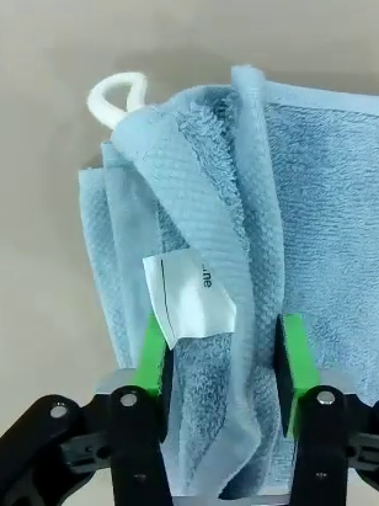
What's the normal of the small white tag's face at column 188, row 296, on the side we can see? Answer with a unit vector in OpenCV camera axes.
[-0.22, 0.13, -0.97]
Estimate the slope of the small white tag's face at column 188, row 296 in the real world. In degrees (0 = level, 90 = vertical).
16°
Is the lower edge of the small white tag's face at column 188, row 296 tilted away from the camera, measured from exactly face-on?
Yes
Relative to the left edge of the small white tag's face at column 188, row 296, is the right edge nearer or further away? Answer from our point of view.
Nearer
